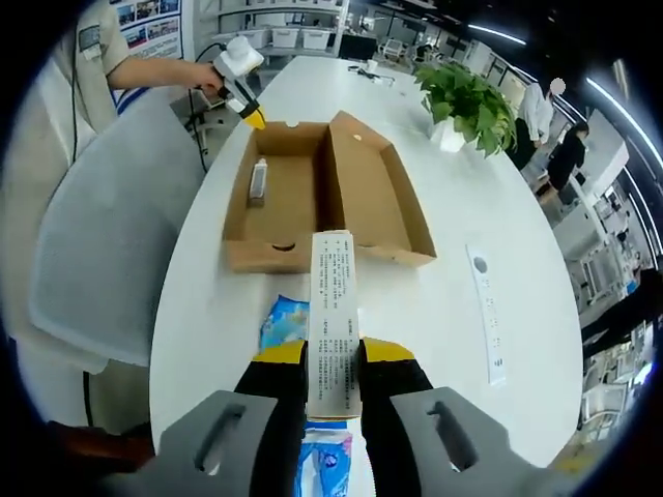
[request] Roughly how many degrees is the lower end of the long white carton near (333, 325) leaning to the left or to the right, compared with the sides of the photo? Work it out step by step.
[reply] Ends: lower (334, 418); upper (332, 231)
Result: 1 deg to the right
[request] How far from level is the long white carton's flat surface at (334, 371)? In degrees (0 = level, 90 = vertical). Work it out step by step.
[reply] Normal (right, down, forward): [-0.04, -0.65, -0.76]
Up: [0.14, -0.49, -0.86]
Result: 15 deg
